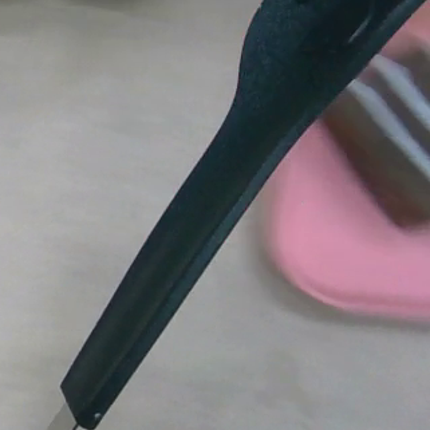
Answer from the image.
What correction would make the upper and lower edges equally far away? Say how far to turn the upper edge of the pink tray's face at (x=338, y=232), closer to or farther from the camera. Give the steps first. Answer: Normal (right, down, forward): x=0.35, y=-0.11, z=-0.93
Result: Turn it closer to the camera by 5°.
